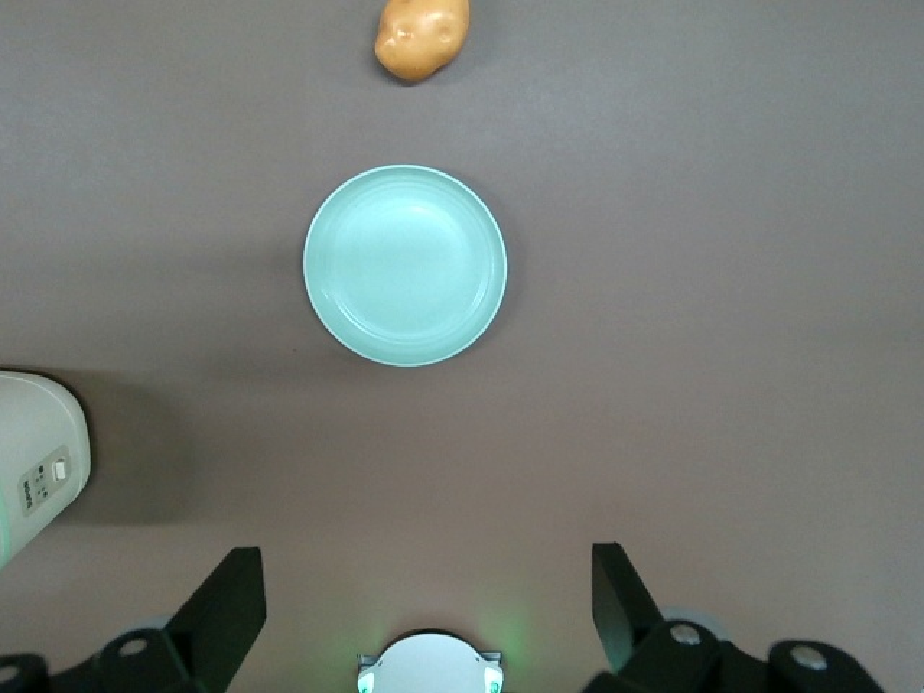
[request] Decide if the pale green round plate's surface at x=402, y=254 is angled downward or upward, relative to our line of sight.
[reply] Downward
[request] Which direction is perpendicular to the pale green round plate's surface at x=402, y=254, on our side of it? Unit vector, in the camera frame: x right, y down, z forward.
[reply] x=0.03, y=0.31, z=-0.95
